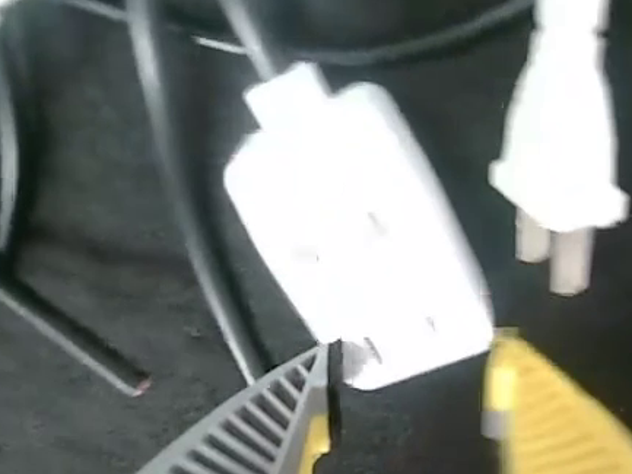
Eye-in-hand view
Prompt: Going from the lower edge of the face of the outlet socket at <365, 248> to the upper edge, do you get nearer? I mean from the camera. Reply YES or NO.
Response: YES

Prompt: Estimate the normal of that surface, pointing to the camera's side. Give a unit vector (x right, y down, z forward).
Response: x=-0.13, y=0.38, z=-0.91

